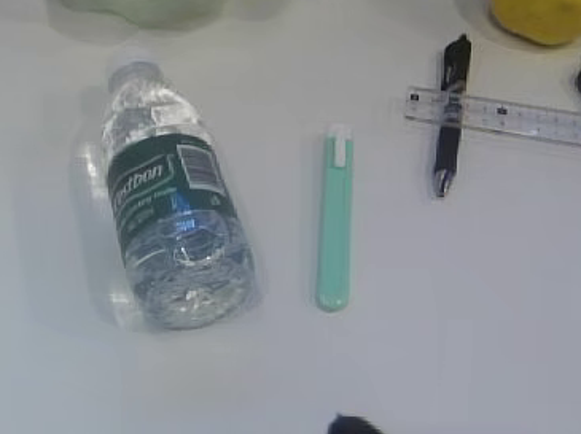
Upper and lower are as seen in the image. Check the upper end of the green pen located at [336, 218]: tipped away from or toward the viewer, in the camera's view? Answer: Away
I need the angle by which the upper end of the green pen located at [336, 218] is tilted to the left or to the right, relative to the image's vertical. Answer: 2 degrees right
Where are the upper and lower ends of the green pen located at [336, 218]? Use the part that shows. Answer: [339, 124] and [333, 311]
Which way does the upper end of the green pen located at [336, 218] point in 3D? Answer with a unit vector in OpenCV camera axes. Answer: [0.05, -0.75, 0.66]
